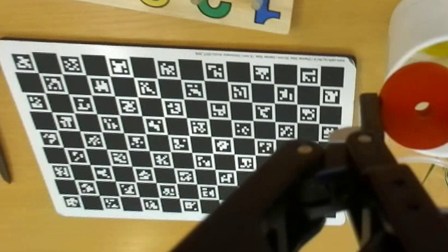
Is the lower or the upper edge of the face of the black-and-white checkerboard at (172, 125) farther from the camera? The lower edge
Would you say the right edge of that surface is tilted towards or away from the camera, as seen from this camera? Towards the camera
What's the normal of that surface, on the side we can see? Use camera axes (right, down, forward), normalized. (-0.25, 0.57, -0.78)
